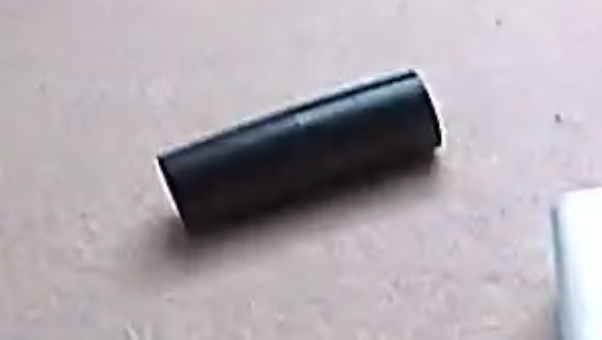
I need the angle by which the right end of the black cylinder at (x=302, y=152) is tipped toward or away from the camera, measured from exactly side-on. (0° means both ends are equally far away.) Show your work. Ends: right (x=433, y=107); left (x=173, y=202)
Axis, left to right (right, down, forward): [0.93, -0.36, 0.11]
Result: 7° away
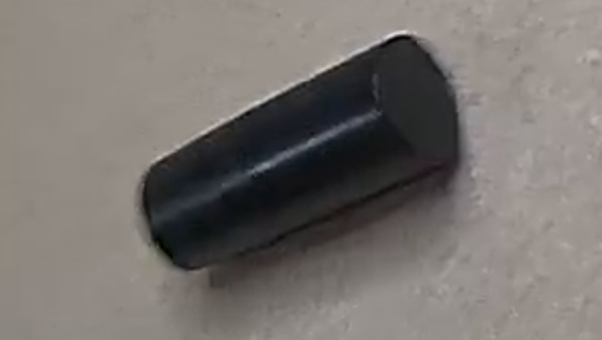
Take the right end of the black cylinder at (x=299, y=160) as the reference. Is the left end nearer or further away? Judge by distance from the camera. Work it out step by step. Ends: left (x=150, y=234); right (x=451, y=88)
Axis, right to left (right, down, forward): [-0.72, 0.32, 0.62]
Result: Further away
